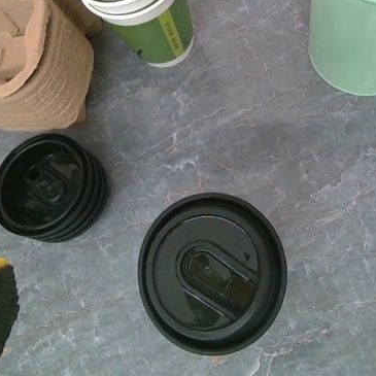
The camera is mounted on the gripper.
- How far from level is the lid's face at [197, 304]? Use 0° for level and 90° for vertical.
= 4°.
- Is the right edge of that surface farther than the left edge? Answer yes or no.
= No.
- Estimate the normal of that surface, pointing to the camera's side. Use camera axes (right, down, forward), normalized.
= x=-0.20, y=-0.14, z=-0.97
